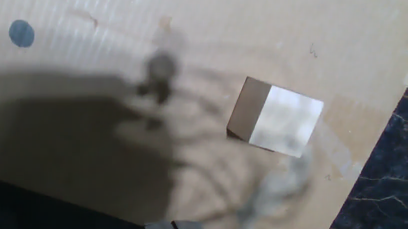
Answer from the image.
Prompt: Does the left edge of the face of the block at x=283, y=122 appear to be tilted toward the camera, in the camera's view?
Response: Yes.

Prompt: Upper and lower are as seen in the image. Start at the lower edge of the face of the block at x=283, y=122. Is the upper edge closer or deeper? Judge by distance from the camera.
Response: Closer.

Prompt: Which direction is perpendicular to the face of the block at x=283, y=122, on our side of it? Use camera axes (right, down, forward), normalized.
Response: x=0.30, y=0.23, z=-0.93

